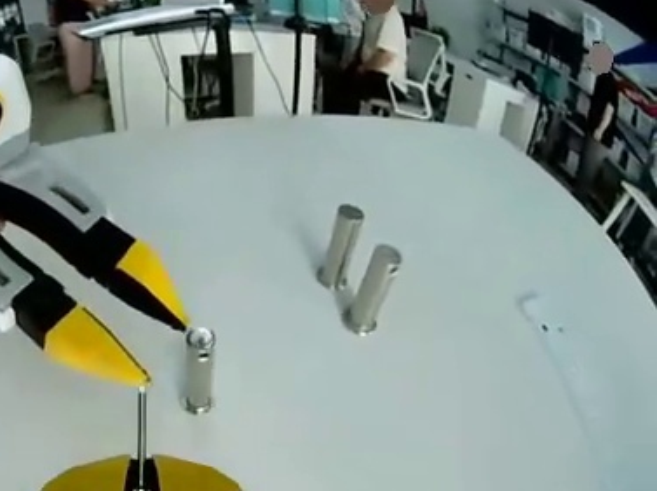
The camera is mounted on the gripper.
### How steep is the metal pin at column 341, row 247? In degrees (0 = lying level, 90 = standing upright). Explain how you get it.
Ends: upper column 352, row 205; lower column 328, row 288
Axis, lower to upper (right, down, forward): [0.24, -0.79, -0.57]
Up: [0.23, -0.78, -0.58]
Result: 89°

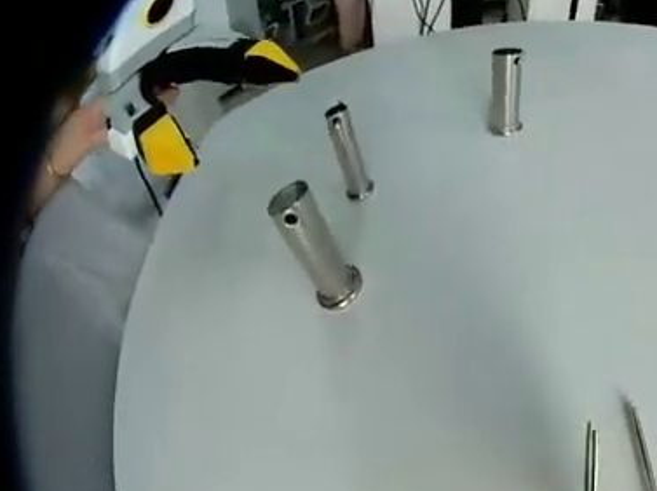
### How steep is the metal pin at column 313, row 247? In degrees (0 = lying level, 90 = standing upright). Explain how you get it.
Ends: lower column 348, row 303; upper column 282, row 188
Axis, upper to lower (right, down, forward): [0.40, 0.66, 0.64]
Up: [-0.40, -0.66, -0.63]
Result: 89°

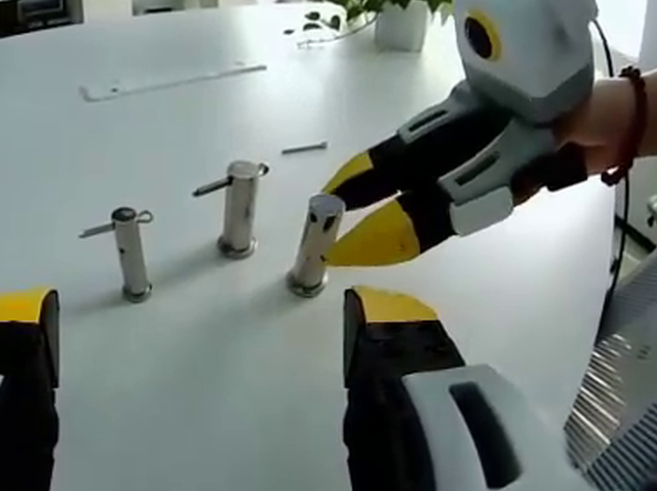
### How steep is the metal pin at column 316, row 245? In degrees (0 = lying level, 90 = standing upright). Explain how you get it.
Ends: upper column 329, row 194; lower column 300, row 296
Axis, lower to upper (right, down, forward): [0.21, -0.71, -0.68]
Up: [0.20, -0.71, -0.68]
Result: 90°

